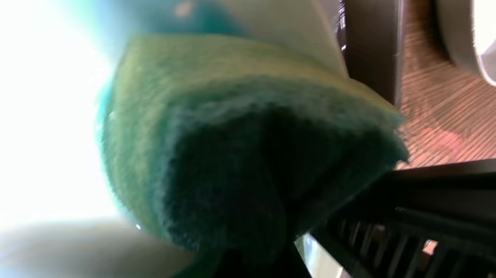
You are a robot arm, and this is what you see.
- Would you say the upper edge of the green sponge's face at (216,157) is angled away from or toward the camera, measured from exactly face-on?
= toward
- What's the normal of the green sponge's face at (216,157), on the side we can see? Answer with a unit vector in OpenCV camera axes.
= [0.18, 0.22, -0.96]
